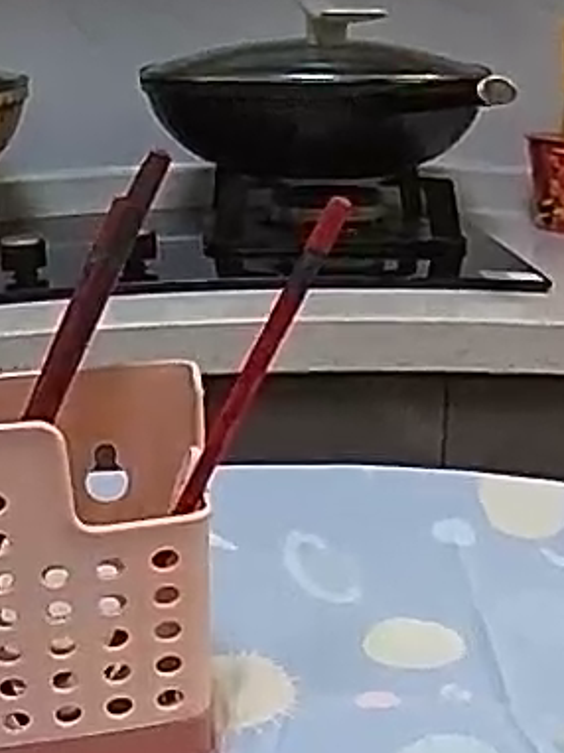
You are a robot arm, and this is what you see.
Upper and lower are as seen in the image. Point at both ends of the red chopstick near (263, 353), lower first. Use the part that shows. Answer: (182, 512) and (345, 196)
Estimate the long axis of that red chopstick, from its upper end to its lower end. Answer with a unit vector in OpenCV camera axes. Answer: [-0.46, 0.89, 0.05]
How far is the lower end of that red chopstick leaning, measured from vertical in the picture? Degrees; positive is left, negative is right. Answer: 27
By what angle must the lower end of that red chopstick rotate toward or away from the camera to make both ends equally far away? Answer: turn it 2 deg toward the camera
